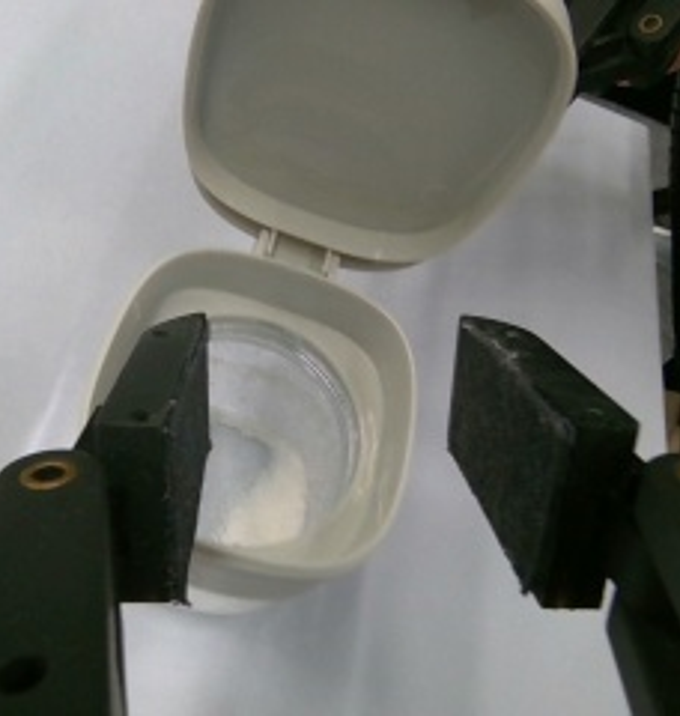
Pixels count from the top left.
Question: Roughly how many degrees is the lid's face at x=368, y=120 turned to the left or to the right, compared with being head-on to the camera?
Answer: to the left by 12°

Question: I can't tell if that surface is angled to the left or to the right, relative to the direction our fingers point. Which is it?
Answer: to the left

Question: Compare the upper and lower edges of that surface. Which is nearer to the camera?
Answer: the upper edge

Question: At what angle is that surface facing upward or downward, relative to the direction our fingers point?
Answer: downward by 42°

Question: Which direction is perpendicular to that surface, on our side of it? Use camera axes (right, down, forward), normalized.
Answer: [-0.20, 0.83, -0.52]

